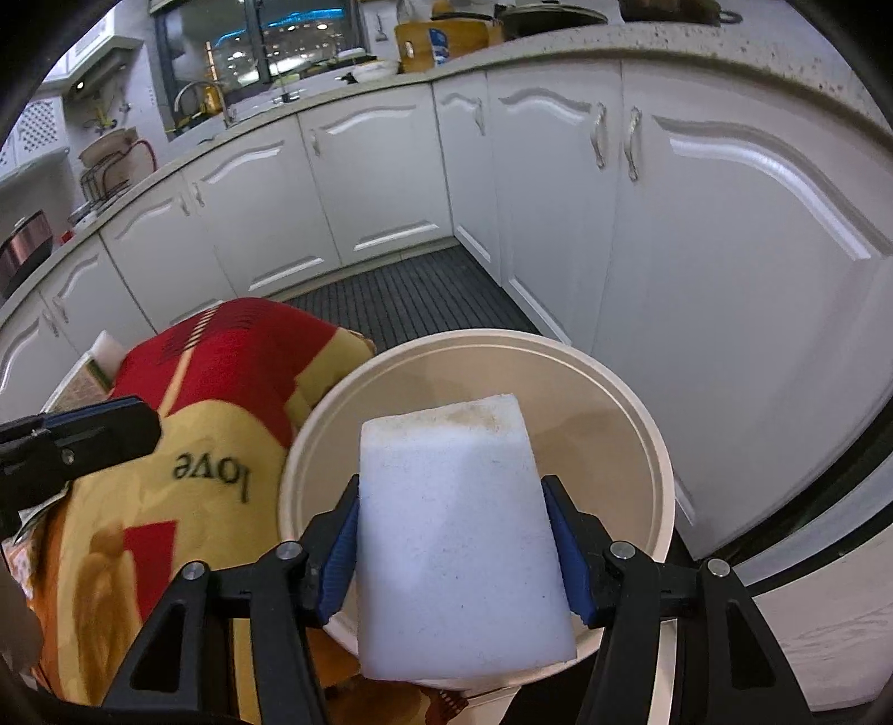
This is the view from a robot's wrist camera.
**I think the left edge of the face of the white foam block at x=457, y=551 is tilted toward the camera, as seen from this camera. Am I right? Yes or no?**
No

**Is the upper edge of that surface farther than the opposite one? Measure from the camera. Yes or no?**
Yes

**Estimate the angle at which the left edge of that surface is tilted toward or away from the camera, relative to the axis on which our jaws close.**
10° away

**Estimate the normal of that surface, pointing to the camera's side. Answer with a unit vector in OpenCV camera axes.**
[-0.18, -0.70, -0.69]

